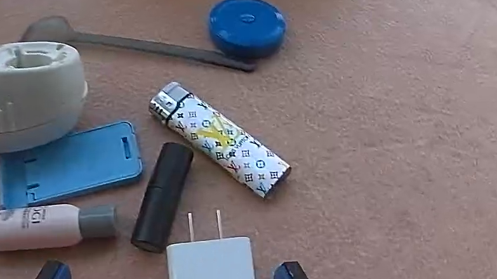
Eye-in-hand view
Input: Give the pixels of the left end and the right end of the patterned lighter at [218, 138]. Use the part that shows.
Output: [157, 91] and [279, 186]
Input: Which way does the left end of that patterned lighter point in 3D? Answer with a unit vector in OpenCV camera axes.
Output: [-0.76, -0.58, 0.28]
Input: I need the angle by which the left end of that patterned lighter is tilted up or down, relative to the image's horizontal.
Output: 38 degrees up
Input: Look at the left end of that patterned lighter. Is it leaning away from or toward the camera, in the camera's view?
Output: Away
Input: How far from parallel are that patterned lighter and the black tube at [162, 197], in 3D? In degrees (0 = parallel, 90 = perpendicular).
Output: 60 degrees
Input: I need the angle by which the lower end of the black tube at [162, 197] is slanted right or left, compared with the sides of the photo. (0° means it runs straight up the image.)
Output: 17 degrees left
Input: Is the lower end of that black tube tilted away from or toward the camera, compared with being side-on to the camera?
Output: Toward
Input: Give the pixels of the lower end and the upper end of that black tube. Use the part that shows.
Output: [146, 251] and [178, 143]
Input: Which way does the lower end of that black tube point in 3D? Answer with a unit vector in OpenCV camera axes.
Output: [-0.17, 0.84, -0.52]
